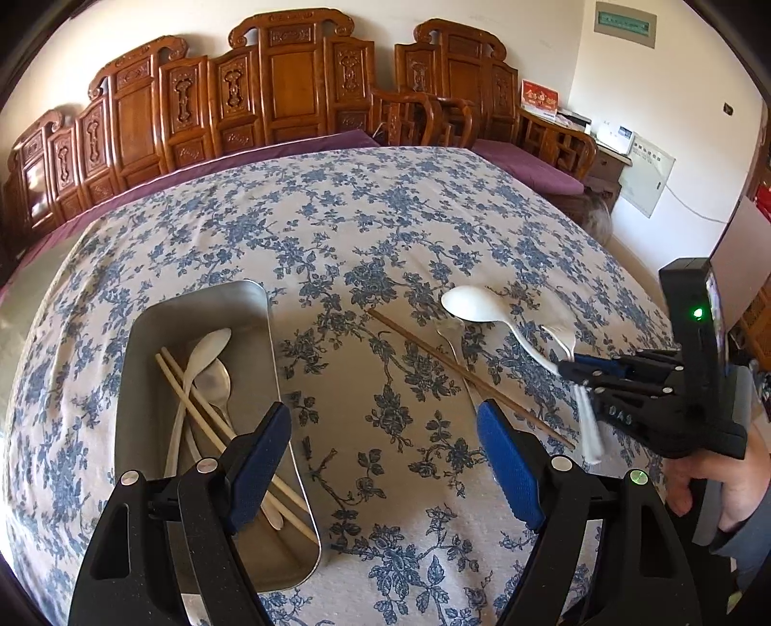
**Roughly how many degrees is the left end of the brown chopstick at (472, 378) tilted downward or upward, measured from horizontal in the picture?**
34° upward

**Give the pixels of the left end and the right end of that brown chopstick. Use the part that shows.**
(368, 308) and (575, 448)

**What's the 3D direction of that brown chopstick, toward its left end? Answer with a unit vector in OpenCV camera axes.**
(-0.78, -0.52, 0.34)

